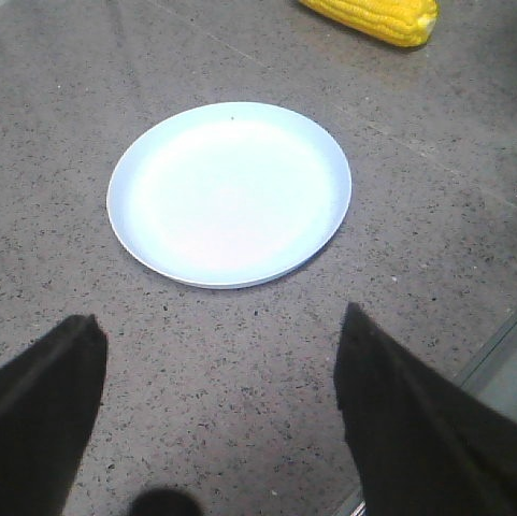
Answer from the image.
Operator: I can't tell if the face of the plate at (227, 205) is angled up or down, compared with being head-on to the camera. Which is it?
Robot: up
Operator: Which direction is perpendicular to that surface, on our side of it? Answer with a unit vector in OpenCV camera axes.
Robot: (-0.03, -0.58, -0.81)
